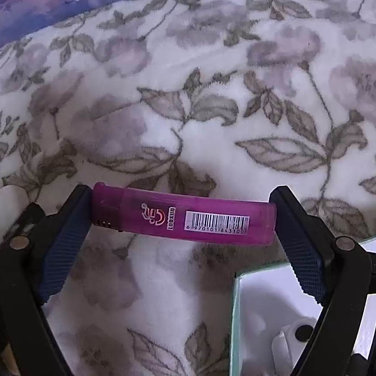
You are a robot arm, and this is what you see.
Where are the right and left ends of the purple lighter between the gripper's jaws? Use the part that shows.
column 275, row 226 and column 88, row 202
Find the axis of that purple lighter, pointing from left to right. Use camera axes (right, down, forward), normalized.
[0.99, 0.11, -0.08]
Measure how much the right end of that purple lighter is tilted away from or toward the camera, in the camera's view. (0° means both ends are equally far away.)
Toward the camera by 6 degrees.
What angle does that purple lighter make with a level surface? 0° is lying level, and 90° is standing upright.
6 degrees.
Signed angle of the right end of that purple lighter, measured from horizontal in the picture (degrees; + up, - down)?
-7
